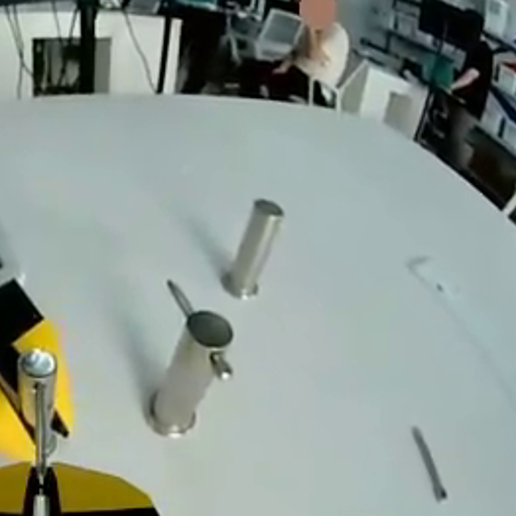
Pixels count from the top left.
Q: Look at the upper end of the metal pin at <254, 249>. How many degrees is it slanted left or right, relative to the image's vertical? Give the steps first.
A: Ends: upper <271, 202>; lower <235, 296>
Result: 21 degrees right
